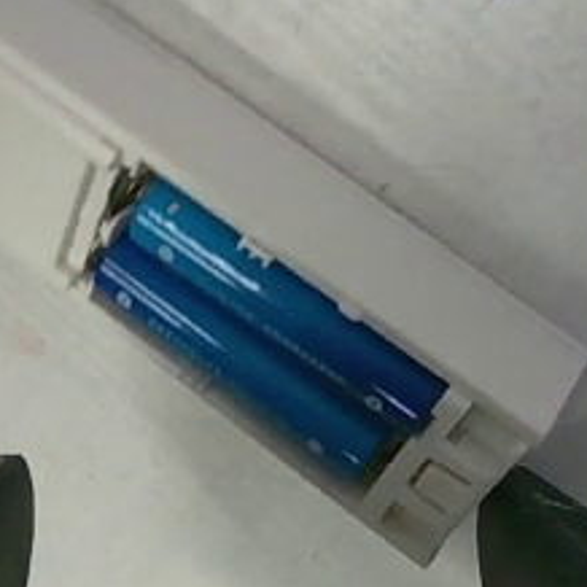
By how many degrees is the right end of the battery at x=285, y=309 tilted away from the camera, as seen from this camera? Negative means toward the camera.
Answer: -7
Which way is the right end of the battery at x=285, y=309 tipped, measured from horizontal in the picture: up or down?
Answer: Down
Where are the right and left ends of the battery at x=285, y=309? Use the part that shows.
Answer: x=431, y=416 and x=137, y=201
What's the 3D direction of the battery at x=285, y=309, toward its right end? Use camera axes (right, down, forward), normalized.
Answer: (0.80, 0.58, -0.12)
